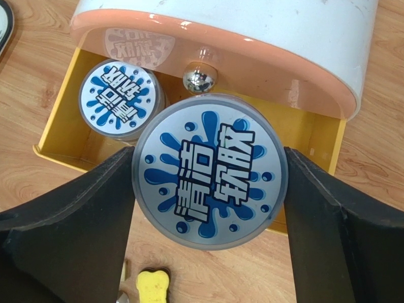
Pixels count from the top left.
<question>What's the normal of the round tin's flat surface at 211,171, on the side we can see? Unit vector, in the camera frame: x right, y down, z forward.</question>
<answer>(-0.07, 0.14, -0.99)</answer>
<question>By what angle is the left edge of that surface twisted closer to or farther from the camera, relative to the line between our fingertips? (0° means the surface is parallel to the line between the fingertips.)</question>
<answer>farther from the camera by 2°</answer>
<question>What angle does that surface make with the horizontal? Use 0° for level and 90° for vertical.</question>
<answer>12°</answer>
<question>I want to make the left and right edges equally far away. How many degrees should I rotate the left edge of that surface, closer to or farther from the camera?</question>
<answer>turn it closer to the camera by 3°</answer>
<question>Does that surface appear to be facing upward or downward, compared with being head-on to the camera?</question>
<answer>downward</answer>
